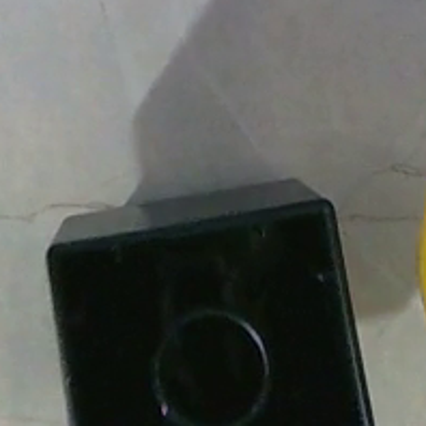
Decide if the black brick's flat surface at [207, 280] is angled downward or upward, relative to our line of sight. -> Down
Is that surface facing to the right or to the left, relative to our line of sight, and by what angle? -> Right by 4 deg
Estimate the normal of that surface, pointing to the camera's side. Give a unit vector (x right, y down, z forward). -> [0.07, 0.25, -0.97]
